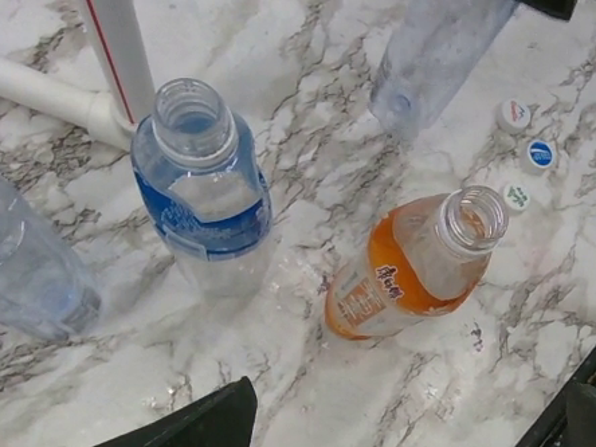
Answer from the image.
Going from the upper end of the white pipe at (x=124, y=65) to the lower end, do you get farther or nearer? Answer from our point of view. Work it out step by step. Ends: lower (x=143, y=123); upper (x=103, y=0)
Axis, upper to lower (right, down, forward): (-0.11, 0.35, 0.93)
Result: Farther.
